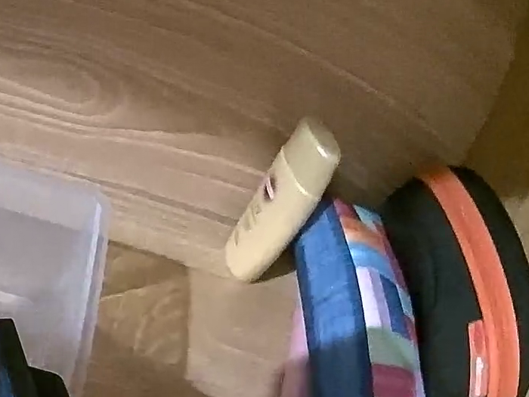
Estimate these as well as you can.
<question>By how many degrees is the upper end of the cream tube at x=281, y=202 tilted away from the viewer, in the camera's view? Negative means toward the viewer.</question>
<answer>-30</answer>
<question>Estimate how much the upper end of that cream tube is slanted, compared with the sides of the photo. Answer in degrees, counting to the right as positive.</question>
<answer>32</answer>
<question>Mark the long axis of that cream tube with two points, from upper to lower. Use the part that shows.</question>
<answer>x=324, y=126 and x=232, y=275</answer>
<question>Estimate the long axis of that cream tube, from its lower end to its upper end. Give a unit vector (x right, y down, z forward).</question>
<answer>x=0.48, y=-0.72, z=-0.49</answer>
